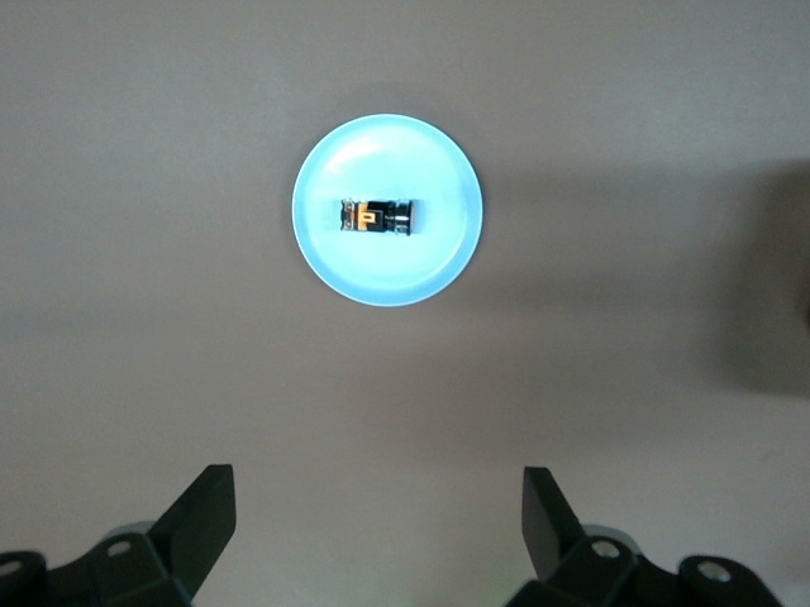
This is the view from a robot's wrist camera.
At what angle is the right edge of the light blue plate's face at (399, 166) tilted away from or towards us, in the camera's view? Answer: towards us by 2°
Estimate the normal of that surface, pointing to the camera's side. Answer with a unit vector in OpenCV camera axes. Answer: x=-0.02, y=0.30, z=-0.95
